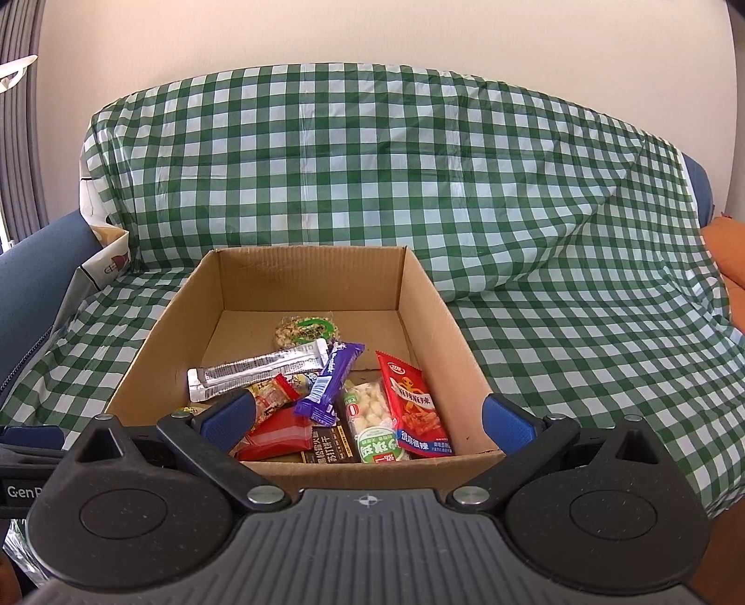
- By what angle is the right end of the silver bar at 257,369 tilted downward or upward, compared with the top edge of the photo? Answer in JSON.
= {"direction": "up", "degrees": 15}
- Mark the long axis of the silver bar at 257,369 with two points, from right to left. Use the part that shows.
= 328,350 and 187,388
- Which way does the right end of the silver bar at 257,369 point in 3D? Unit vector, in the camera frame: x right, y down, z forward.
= (0.95, -0.25, 0.21)
